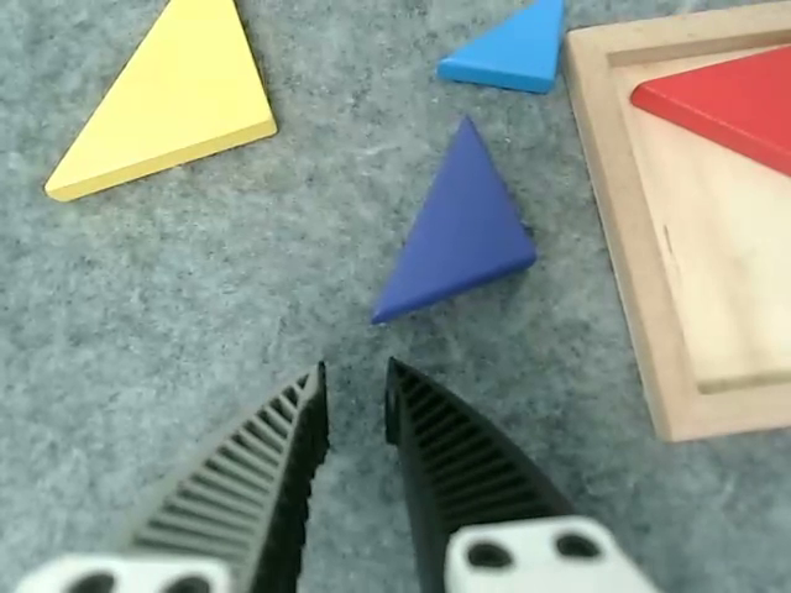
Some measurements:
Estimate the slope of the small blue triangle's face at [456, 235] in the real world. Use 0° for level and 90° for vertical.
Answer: 2°
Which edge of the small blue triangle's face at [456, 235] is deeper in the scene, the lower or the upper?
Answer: the upper edge
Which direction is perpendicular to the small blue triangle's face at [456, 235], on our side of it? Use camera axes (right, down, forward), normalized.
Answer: x=-0.03, y=-0.29, z=-0.96
